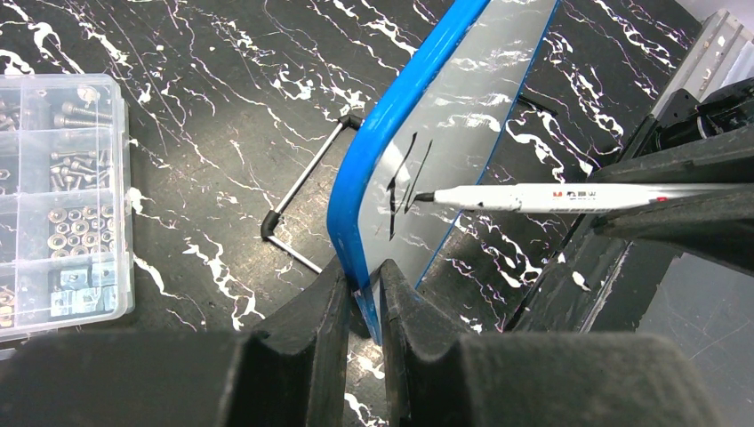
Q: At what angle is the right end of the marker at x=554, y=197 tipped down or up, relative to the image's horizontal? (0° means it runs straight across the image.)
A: 2° up
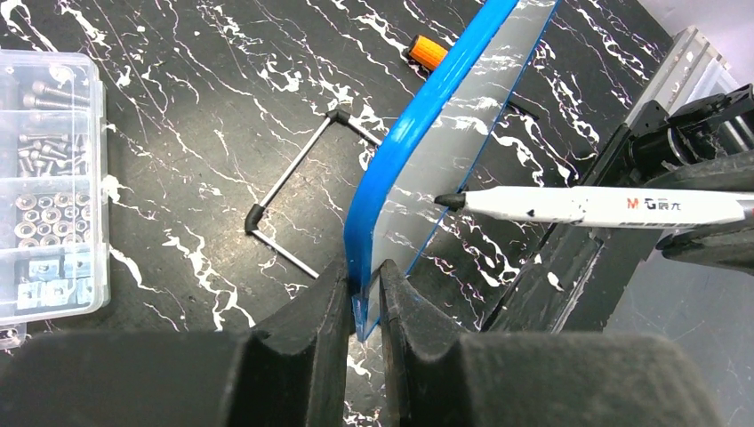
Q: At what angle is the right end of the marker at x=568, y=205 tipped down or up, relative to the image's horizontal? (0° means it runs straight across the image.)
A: 2° down
